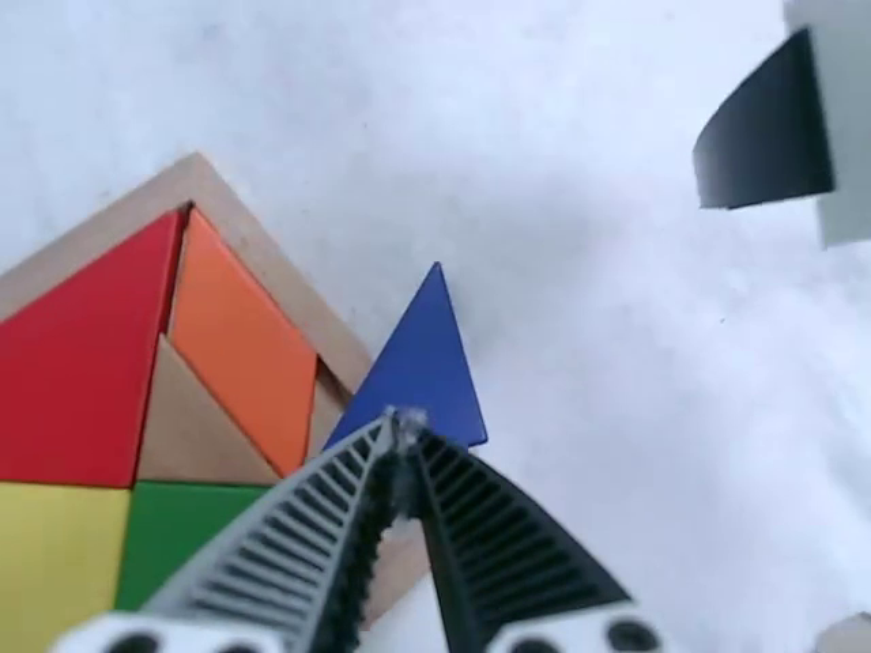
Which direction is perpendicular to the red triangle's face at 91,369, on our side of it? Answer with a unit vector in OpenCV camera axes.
x=0.15, y=-0.19, z=-0.97
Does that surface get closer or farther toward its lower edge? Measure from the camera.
closer
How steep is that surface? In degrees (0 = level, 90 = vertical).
6°
